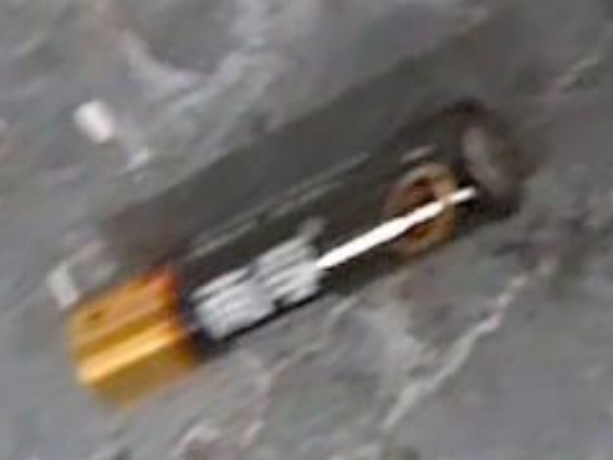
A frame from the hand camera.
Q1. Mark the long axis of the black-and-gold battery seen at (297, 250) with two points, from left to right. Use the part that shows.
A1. (73, 366) and (512, 139)

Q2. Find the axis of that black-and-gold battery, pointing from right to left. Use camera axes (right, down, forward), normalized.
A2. [-0.80, 0.39, 0.46]

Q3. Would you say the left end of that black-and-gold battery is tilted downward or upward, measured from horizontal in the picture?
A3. down

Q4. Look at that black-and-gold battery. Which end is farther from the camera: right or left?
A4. left

